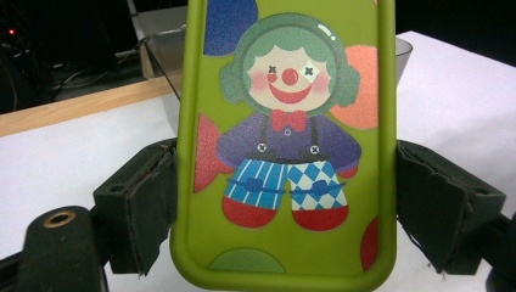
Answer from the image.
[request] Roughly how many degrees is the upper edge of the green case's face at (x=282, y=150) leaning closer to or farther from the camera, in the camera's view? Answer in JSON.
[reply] {"direction": "farther", "degrees": 4}
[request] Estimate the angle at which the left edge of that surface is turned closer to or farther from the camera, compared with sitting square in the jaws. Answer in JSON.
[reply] {"direction": "farther", "degrees": 1}
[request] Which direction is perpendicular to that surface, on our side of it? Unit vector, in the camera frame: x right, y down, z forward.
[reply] (-0.02, -0.08, -1.00)
